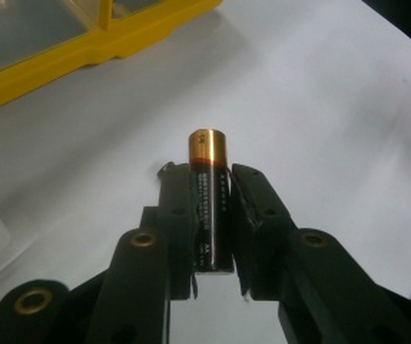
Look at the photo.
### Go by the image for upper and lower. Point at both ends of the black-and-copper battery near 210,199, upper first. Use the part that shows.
207,129 and 214,273

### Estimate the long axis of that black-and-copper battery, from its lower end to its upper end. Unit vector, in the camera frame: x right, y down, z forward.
[-0.04, -0.97, 0.23]

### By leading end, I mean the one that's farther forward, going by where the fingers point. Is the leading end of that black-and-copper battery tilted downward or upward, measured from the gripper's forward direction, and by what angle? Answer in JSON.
{"direction": "up", "degrees": 59}

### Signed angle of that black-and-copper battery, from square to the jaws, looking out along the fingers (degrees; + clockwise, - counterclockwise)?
-2

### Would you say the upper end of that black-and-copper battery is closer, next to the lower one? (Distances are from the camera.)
No

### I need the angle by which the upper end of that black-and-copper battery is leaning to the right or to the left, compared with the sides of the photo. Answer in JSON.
{"direction": "left", "degrees": 3}

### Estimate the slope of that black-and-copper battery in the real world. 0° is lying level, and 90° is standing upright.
11 degrees

